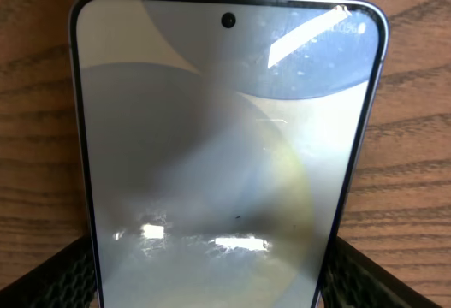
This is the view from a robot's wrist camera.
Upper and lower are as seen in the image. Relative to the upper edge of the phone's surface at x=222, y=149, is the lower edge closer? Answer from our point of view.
No
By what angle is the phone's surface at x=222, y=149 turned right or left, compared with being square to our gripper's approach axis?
Left by 2 degrees
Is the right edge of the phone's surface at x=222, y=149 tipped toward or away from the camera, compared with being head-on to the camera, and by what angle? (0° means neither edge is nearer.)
Away by 3 degrees
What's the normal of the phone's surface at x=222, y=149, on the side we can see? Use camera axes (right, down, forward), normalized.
(0.05, 0.36, -0.93)
